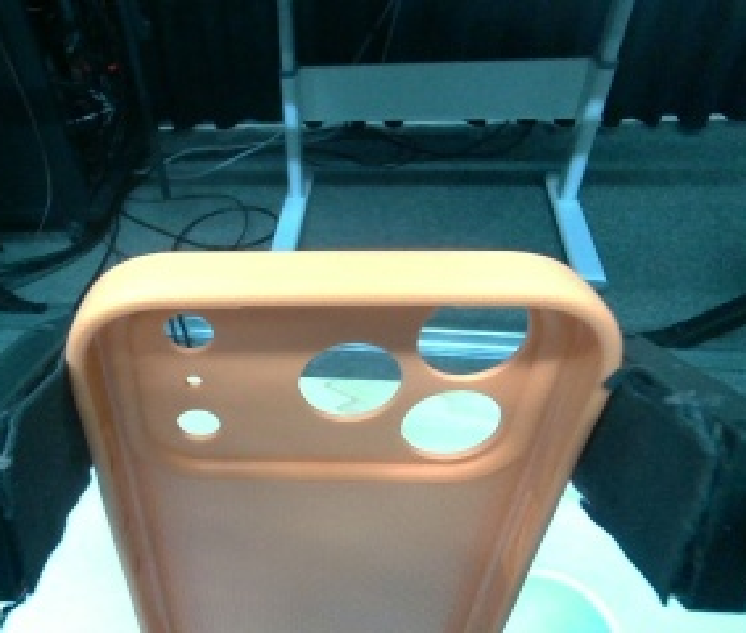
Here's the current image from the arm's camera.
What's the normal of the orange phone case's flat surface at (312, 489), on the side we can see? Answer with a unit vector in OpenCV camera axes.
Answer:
(0.13, 0.47, -0.88)
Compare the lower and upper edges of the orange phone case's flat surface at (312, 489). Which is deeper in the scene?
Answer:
the lower edge
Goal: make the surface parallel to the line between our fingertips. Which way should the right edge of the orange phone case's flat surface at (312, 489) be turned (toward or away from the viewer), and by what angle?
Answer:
turn it away from the viewer by 2 degrees
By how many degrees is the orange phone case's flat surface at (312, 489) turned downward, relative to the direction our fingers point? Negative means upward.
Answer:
10
